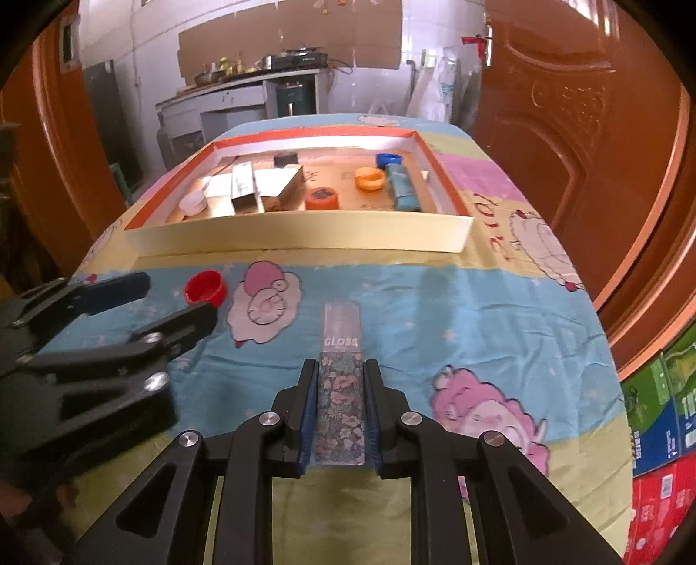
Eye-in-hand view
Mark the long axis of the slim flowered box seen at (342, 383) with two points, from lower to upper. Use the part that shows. (342, 465) and (342, 300)
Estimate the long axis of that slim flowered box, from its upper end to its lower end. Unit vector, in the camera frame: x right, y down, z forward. [0.01, 0.69, -0.72]
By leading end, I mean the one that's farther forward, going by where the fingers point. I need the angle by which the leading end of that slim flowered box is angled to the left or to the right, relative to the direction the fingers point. 0 degrees.
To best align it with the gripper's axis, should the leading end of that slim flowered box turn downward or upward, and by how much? Turn it 32 degrees down.
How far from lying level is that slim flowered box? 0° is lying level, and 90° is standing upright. 4 degrees.
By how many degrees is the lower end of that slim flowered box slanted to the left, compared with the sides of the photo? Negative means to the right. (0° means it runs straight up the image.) 0
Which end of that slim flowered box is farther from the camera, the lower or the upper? Upper.
